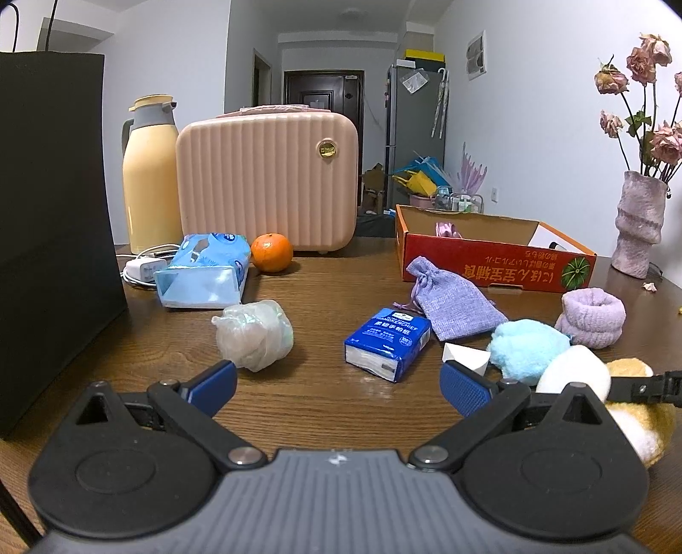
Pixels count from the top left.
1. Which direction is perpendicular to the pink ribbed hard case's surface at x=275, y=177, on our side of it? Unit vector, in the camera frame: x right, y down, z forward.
[0.01, 0.39, -0.92]
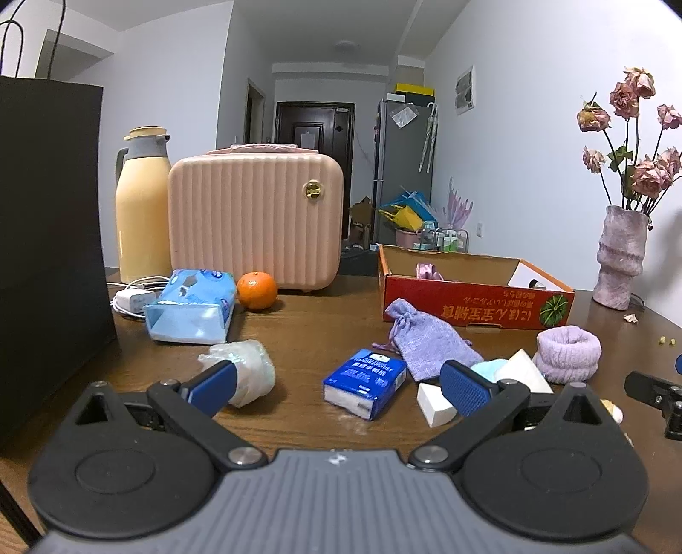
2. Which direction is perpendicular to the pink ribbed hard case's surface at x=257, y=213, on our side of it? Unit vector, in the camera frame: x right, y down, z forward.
[0.05, 0.30, -0.95]
